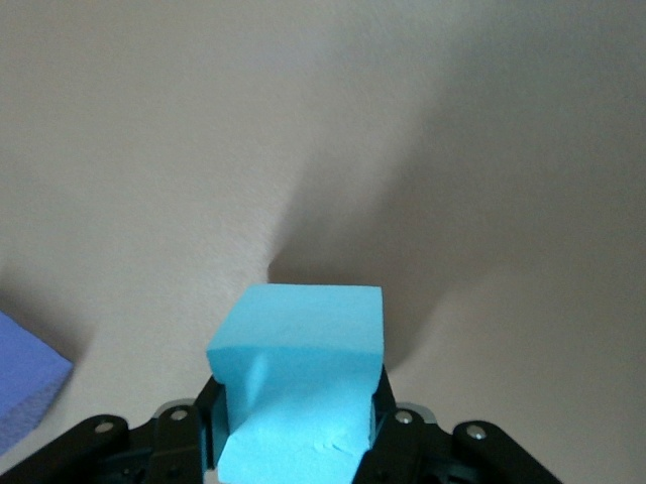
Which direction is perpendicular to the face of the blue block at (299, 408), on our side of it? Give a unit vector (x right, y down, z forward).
x=-0.07, y=0.22, z=-0.97
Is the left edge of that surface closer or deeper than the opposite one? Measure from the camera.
Deeper.
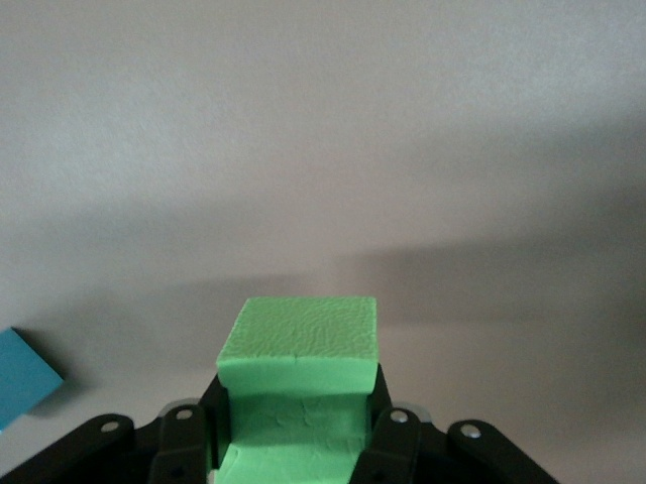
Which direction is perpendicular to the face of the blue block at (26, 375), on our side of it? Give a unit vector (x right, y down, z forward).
x=0.79, y=-0.57, z=-0.21
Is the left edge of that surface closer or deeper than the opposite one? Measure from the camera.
Closer.
